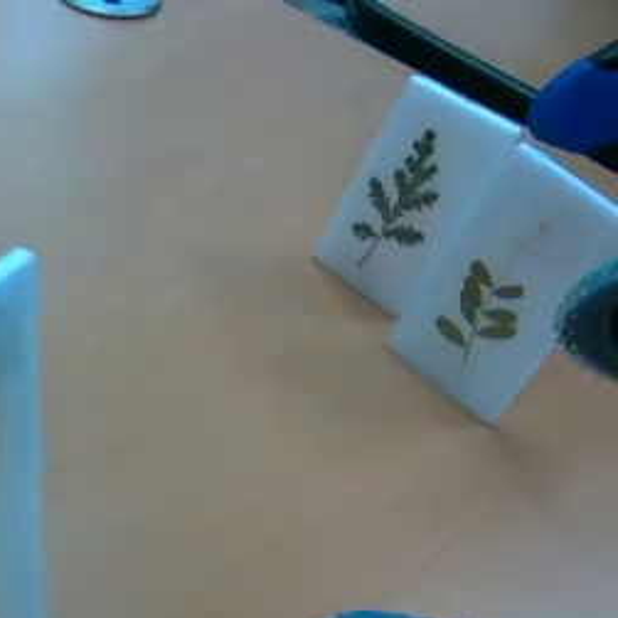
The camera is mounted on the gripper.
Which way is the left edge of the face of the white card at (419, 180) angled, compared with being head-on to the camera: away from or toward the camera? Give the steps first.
Normal (right, down, forward): [-0.52, 0.09, -0.85]
Result: Away.

